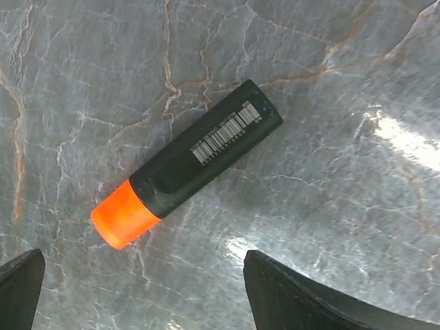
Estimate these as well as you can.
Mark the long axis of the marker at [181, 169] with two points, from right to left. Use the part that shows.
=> [268, 98] and [101, 235]
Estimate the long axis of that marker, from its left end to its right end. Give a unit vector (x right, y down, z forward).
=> x=0.77, y=-0.60, z=-0.21
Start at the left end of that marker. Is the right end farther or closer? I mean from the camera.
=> closer
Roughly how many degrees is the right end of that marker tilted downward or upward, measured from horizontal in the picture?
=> upward by 39 deg
